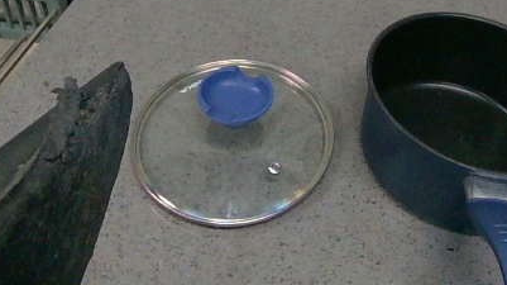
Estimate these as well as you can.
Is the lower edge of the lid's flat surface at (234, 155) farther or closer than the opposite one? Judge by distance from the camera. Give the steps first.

Normal (right, down, forward): [0.02, -0.64, -0.77]
Result: Closer.

